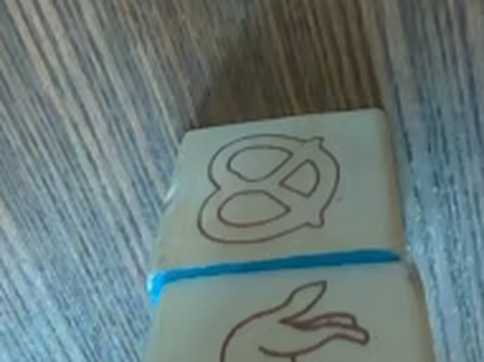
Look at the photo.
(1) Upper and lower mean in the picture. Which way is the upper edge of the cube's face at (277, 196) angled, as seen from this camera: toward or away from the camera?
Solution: away
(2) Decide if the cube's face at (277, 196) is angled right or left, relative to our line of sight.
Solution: left
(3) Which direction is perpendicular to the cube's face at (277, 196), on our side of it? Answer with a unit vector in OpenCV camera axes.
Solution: (-0.22, -0.79, -0.57)
